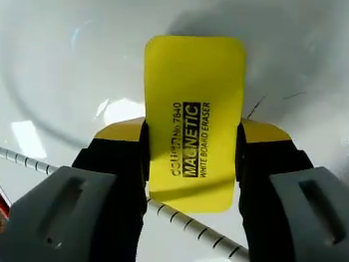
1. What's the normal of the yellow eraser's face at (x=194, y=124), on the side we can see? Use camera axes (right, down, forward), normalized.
[-0.07, 0.32, -0.94]
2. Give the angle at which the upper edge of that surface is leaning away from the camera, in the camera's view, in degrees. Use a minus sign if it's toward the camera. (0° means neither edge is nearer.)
-17
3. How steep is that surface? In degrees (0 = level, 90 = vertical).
7°
